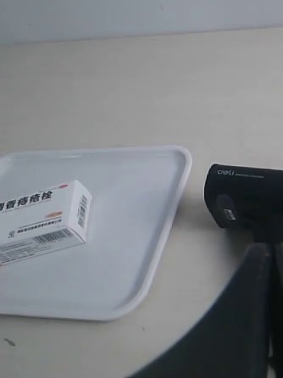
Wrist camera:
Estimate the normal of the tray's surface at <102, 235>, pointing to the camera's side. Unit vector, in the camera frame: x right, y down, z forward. (-0.40, -0.62, -0.68)
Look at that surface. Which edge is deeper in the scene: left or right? The left edge.
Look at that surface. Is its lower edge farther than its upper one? No.
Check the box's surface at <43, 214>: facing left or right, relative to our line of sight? Left.
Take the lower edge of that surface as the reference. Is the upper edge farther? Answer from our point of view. Yes.
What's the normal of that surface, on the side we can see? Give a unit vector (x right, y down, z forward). (-0.39, -0.60, -0.69)
